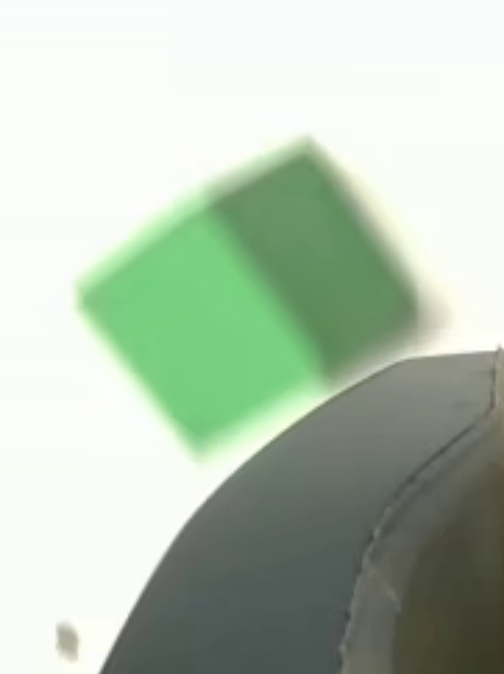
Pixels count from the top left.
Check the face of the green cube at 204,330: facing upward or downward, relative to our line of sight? down
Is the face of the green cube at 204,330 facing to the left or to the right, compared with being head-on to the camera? left
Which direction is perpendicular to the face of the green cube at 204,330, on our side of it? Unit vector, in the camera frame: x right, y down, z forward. [-0.51, 0.38, -0.78]
